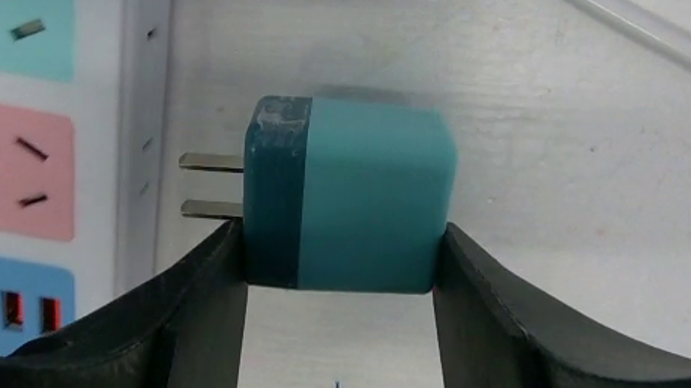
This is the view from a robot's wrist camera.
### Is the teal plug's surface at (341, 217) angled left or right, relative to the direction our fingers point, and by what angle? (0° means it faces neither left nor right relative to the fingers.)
Right by 2°.

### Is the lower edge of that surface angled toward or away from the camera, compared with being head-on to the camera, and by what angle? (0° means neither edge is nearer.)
Away by 26°.

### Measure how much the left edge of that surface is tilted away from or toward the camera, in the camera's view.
Toward by 2°.

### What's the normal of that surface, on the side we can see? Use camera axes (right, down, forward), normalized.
[0.03, 0.41, -0.91]

